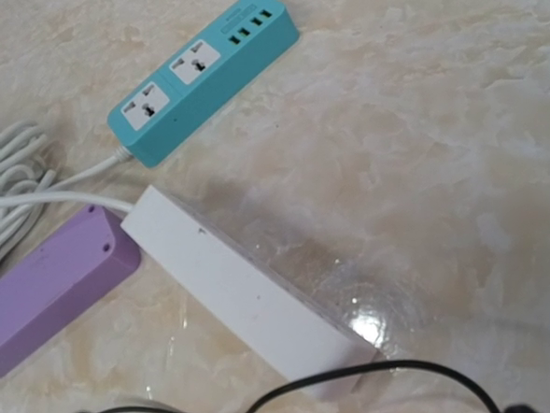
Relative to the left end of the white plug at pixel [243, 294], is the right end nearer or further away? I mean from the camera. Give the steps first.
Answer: Ends: right [355, 384]; left [136, 202]
Axis, left to right (right, down, forward): x=0.71, y=0.47, z=-0.53
Result: Nearer.
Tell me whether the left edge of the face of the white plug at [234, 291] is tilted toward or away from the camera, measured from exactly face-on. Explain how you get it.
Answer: Normal (right, down, forward): x=-0.41, y=-0.34, z=-0.84
Result: Away.
